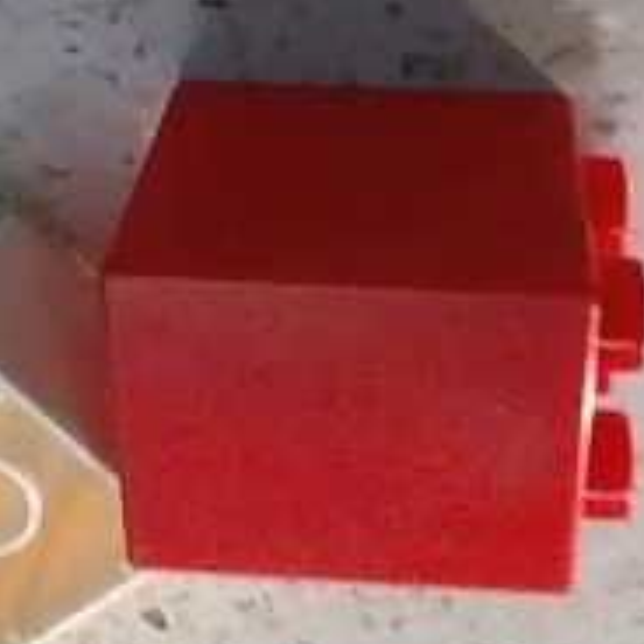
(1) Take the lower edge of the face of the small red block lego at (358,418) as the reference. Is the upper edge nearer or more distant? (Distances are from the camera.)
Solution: Nearer.
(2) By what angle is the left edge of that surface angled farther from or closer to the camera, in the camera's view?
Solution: Farther from the camera by 5°.
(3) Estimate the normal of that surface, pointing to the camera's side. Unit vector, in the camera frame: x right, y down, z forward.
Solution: x=-0.09, y=0.58, z=-0.81
